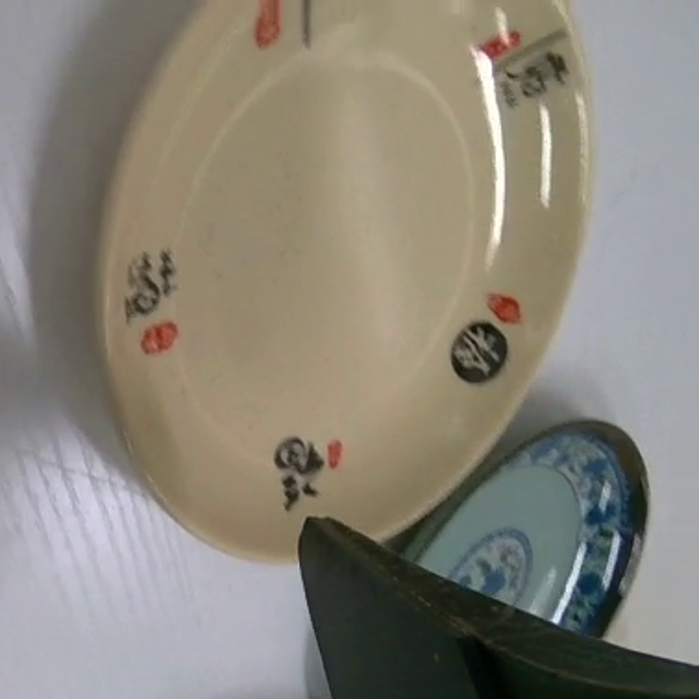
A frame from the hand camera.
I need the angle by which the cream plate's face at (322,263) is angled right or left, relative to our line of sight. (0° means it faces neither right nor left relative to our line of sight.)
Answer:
43 degrees right
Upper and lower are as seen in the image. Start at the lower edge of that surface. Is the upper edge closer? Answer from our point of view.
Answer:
Yes
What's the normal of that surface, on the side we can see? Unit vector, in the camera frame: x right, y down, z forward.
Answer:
[0.70, 0.23, -0.68]
